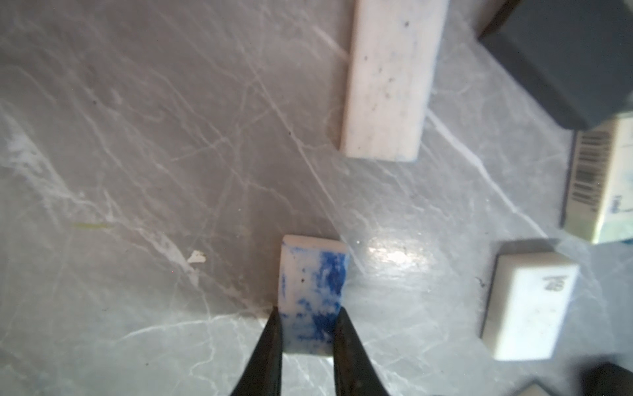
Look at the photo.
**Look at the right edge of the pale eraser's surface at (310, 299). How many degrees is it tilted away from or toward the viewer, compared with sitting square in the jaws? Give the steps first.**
Normal (right, down, forward): (0.00, 0.20, -0.98)
Line between the fingertips: (1.00, 0.00, 0.03)
Result: 2° toward the viewer

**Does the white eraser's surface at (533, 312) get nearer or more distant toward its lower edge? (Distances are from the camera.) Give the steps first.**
Normal (right, down, forward): (0.01, 0.32, -0.95)
Result: More distant

